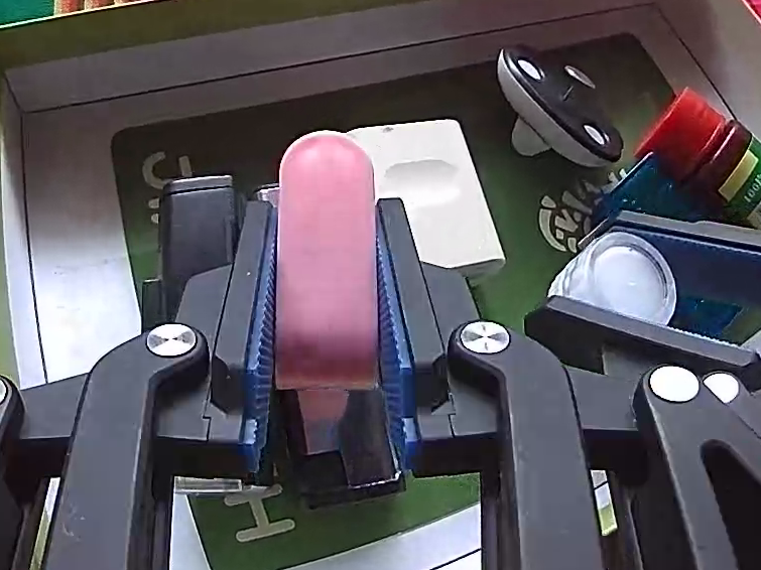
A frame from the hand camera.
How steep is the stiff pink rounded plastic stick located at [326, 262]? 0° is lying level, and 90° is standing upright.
11 degrees

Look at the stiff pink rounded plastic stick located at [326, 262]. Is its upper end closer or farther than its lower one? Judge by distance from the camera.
Farther

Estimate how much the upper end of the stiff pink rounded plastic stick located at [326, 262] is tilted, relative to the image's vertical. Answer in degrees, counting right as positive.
0

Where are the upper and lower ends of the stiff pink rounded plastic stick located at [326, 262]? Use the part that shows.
[327, 132] and [325, 390]

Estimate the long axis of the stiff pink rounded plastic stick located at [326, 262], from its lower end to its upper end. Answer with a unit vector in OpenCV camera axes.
x=-0.02, y=-0.99, z=0.15

